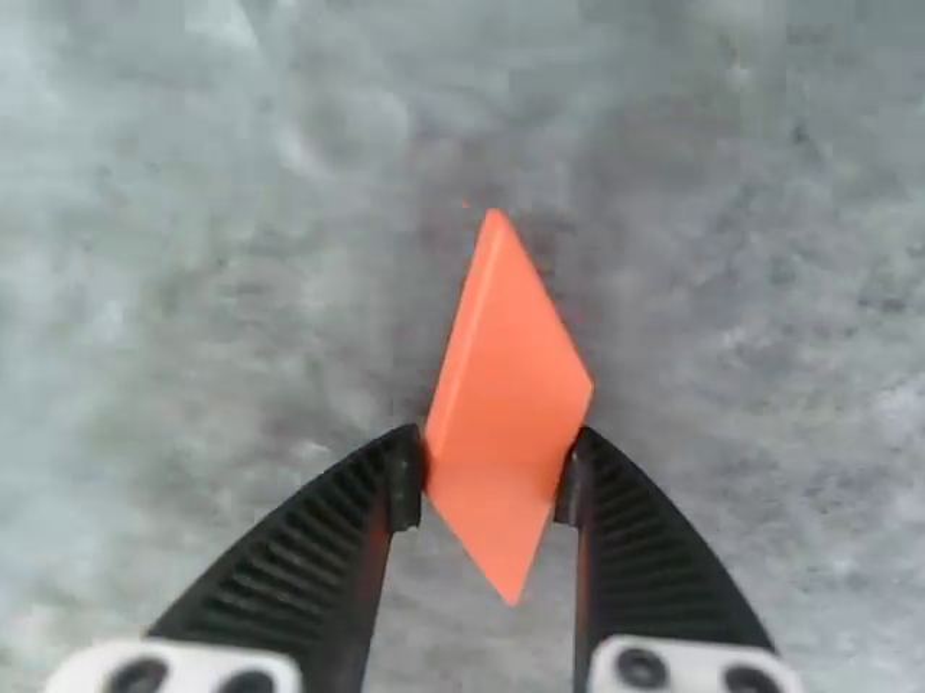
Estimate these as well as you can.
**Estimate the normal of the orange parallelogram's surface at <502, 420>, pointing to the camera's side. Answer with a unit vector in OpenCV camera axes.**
(0.14, 0.34, -0.93)

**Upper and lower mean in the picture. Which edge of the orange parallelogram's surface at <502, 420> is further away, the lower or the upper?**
Lower.

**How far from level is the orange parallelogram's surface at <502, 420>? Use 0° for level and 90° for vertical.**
10 degrees.

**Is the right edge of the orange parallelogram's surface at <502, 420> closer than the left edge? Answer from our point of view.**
Nope.

